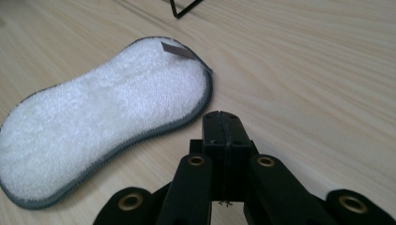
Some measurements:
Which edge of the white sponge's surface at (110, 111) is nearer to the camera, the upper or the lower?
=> The lower edge
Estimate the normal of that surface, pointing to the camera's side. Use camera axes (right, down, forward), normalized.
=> x=-0.06, y=-0.49, z=-0.87
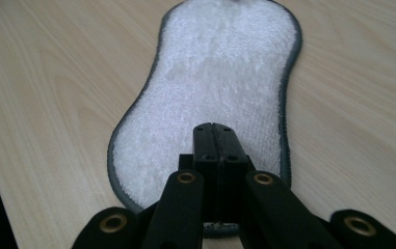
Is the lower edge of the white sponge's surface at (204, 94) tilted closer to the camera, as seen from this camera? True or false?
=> True
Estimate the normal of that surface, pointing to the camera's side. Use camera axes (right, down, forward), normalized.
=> x=-0.10, y=-0.40, z=-0.91
